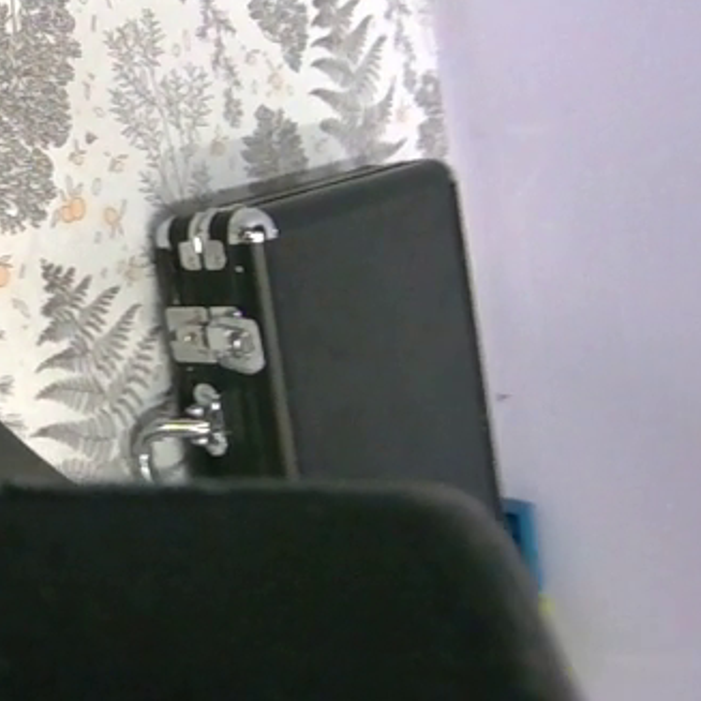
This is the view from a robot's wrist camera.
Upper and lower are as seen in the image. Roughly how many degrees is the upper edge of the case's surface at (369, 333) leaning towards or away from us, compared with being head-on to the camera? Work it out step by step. Normal (right, down, forward): (0.86, 0.04, -0.52)
Result: 3 degrees towards
